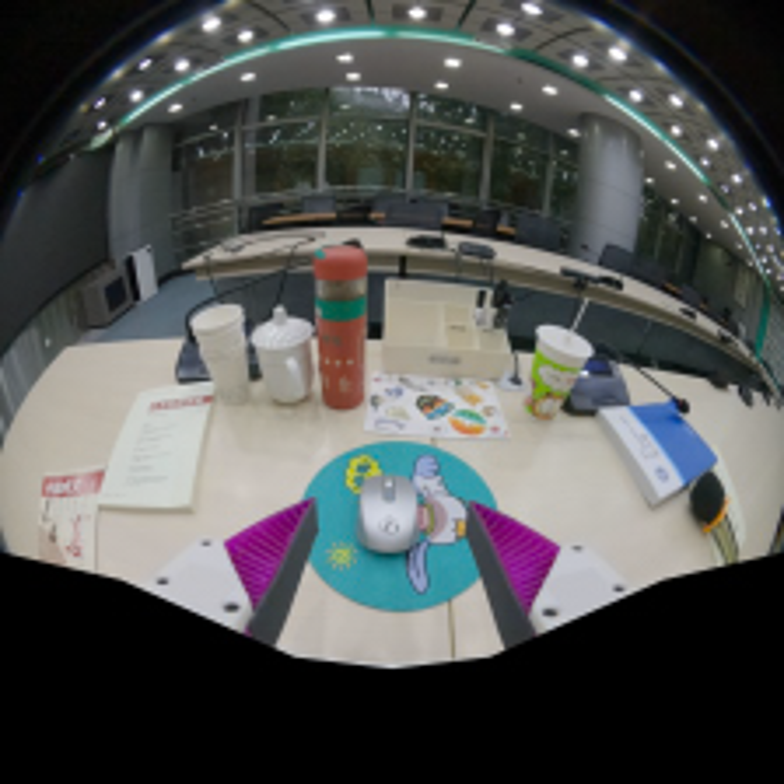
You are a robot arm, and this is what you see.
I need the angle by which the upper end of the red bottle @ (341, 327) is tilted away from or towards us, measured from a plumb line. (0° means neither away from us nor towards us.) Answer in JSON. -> {"direction": "away", "degrees": 3}
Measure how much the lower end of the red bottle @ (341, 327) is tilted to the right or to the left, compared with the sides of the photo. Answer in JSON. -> {"direction": "right", "degrees": 1}
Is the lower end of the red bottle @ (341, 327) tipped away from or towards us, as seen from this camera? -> away
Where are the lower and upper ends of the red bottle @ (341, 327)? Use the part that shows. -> (343, 408) and (341, 246)
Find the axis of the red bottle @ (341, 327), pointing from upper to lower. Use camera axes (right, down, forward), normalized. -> x=-0.06, y=0.83, z=0.56
